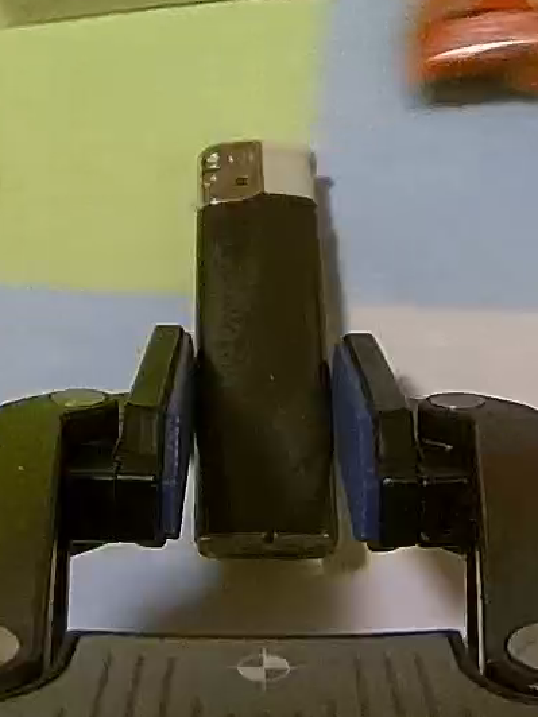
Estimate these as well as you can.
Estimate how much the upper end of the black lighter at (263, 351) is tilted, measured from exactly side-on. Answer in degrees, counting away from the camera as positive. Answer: 33
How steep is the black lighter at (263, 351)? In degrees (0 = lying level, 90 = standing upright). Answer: 6 degrees.
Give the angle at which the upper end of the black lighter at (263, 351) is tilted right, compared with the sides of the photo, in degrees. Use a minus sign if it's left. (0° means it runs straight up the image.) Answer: -1
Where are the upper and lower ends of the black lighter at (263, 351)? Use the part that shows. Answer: (258, 141) and (268, 559)
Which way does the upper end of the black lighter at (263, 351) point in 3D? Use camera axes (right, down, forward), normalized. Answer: x=-0.02, y=-0.86, z=0.51
